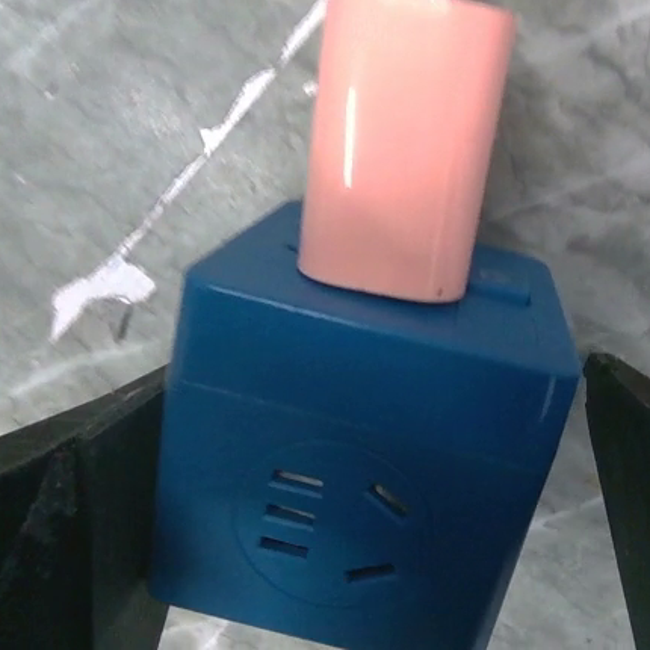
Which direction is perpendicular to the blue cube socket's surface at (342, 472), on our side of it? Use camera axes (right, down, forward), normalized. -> [-0.24, 0.34, -0.91]
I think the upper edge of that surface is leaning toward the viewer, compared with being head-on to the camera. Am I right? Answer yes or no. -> Yes
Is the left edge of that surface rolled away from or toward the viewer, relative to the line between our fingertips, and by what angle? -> Away by 5°
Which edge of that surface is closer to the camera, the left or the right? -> Right
